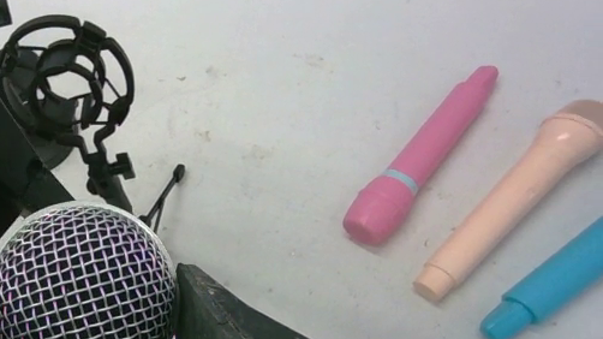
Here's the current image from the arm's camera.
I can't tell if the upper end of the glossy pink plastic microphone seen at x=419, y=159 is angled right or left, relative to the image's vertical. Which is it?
right
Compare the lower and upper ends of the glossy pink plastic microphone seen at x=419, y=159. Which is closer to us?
the lower end
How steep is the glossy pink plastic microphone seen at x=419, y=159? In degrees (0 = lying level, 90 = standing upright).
4 degrees
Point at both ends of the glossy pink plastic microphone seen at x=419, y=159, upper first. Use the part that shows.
x=493, y=67 and x=354, y=240
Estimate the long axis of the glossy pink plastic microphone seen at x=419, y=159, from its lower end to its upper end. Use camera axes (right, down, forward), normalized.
x=0.55, y=-0.68, z=0.49
